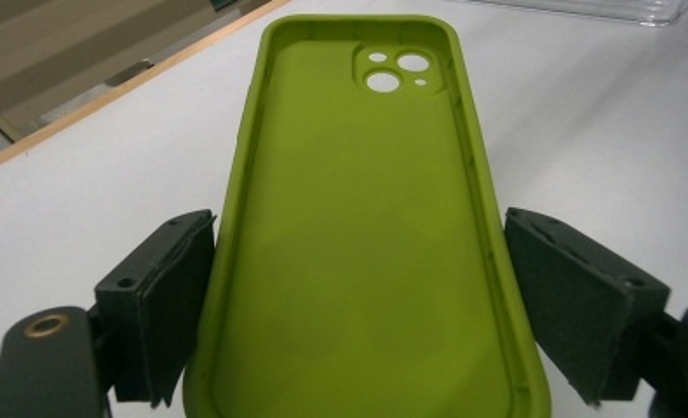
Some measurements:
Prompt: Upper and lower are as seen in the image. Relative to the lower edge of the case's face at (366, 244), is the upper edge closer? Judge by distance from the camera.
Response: no

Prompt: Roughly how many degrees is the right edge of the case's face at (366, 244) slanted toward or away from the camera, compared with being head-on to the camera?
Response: away by 6°

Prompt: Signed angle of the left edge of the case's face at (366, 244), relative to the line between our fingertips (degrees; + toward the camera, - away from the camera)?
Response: -1

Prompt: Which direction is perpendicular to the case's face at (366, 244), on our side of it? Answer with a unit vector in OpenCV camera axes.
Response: x=0.03, y=-0.54, z=-0.84

